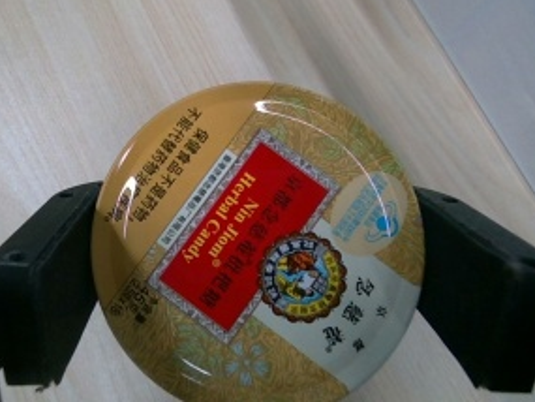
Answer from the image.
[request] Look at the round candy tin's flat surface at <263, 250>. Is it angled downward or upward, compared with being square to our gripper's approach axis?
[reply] upward
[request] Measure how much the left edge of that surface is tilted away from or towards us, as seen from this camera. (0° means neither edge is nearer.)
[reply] towards us by 7°
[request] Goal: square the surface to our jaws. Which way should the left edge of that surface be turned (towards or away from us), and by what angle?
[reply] turn it towards us by 1°
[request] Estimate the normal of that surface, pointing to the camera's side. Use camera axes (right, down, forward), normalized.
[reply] [0.13, -0.07, -0.99]
